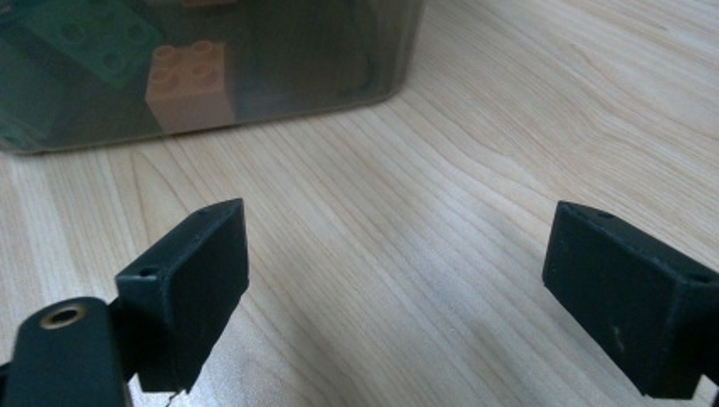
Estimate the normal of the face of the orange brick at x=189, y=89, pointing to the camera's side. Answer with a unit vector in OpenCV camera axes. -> x=0.22, y=0.80, z=-0.55
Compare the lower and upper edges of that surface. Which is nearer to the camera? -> the upper edge
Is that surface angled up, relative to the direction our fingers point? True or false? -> false
